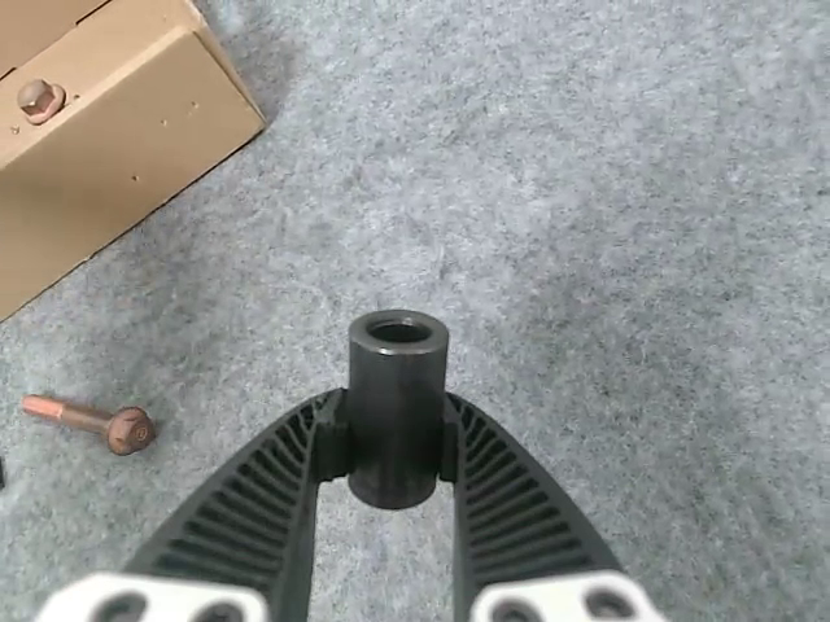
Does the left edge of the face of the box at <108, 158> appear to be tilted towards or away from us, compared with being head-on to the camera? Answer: Towards us
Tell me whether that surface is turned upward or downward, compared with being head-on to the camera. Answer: Downward
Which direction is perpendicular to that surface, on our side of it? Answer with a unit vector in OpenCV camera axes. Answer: [0.52, 0.73, -0.44]
